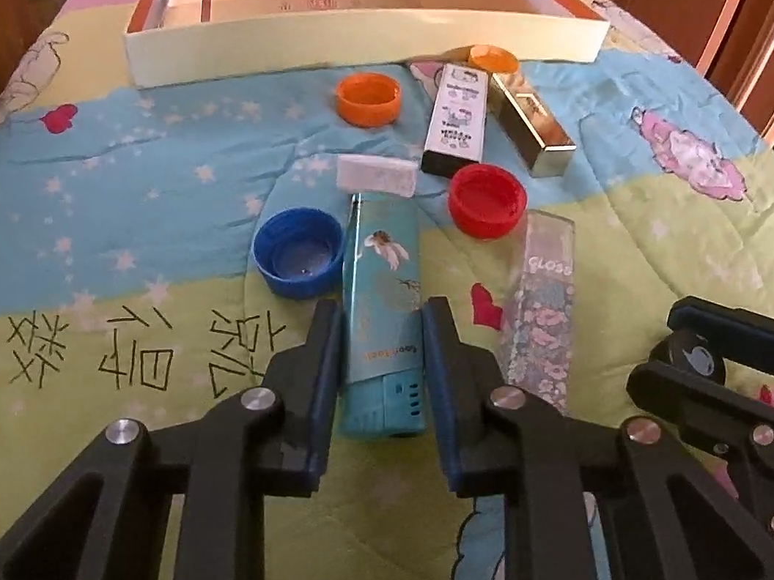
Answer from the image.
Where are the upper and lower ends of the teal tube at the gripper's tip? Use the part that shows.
381,193 and 382,439
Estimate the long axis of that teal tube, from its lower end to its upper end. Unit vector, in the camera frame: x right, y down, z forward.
x=-0.01, y=-0.90, z=0.43
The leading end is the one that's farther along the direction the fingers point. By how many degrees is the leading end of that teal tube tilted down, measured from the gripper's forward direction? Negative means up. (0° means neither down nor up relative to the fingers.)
-37
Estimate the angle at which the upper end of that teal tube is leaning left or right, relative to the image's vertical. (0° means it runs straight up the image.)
0°
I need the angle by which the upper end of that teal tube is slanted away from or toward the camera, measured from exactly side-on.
24° away from the camera
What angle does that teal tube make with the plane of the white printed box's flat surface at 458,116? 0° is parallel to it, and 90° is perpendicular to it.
6°
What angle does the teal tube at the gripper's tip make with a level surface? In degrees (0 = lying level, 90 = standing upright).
5°
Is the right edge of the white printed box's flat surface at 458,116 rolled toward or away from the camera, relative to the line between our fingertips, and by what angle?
4° away from the camera
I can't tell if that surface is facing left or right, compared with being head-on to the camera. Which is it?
right
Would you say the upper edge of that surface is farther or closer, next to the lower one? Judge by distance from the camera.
farther
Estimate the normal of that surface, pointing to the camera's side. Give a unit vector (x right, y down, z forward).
x=0.09, y=-0.51, z=-0.85
